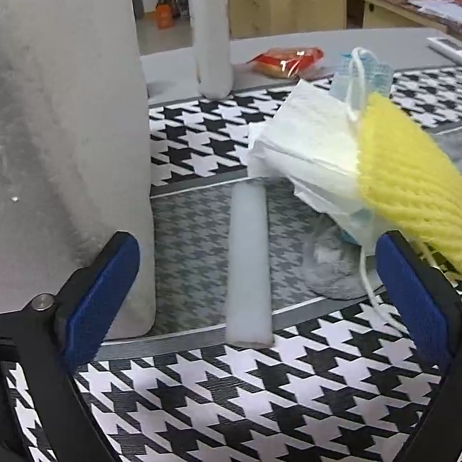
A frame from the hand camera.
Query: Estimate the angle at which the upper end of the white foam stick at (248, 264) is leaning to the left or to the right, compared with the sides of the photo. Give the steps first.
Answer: Ends: upper (249, 181); lower (248, 347)
Result: 0°
